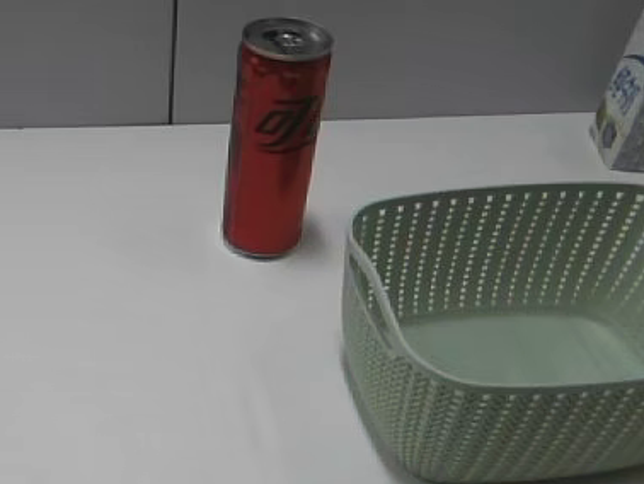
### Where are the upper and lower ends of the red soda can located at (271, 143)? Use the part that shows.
(286, 18) and (257, 258)

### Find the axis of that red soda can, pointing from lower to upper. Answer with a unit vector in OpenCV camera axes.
x=0.14, y=-0.87, z=-0.48

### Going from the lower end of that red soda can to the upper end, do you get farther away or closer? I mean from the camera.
Closer.

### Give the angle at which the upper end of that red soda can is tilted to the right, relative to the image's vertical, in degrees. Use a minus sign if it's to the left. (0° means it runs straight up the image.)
7

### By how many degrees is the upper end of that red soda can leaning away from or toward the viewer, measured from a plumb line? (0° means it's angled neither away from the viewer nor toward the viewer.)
7 degrees away from the viewer.

